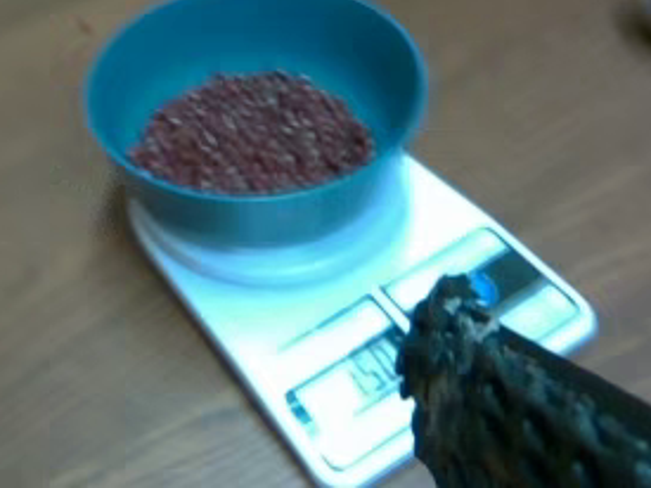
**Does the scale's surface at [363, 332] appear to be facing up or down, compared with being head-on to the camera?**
up

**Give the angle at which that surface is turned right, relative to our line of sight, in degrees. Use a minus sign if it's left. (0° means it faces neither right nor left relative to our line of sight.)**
7

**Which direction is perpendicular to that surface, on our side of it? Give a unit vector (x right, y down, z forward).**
[0.07, -0.55, -0.83]

